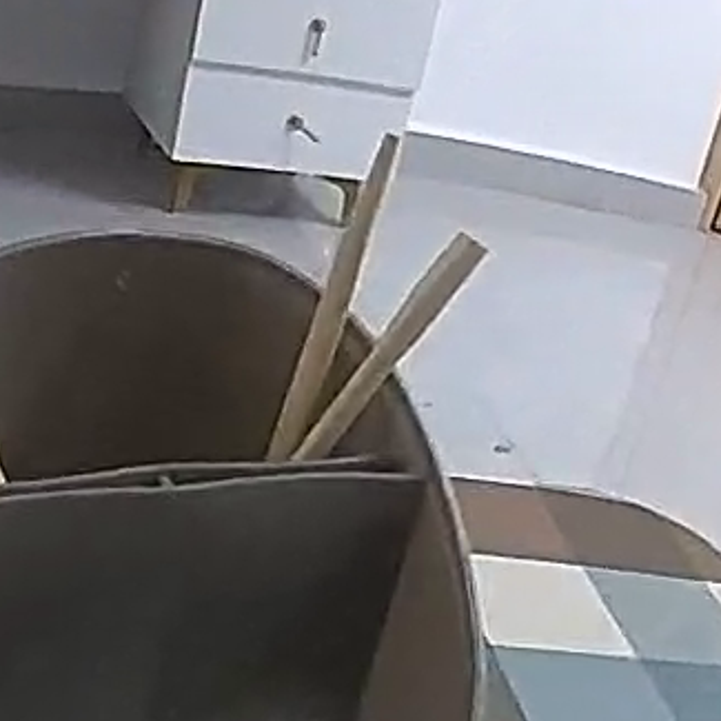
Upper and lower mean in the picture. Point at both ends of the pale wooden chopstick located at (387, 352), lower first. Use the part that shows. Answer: (299, 467) and (475, 239)
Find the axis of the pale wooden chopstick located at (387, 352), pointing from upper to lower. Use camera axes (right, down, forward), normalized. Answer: [-0.60, 0.80, 0.11]
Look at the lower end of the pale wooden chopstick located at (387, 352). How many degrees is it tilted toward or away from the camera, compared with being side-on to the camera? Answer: Away from the camera by 5°
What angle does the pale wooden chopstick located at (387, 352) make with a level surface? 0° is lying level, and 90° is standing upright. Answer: 64°
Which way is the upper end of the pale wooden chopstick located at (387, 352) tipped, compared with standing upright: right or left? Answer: Right
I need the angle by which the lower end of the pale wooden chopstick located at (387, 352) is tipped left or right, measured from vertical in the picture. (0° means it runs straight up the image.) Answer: Left by 38°
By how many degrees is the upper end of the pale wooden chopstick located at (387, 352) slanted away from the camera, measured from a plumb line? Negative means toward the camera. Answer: 15
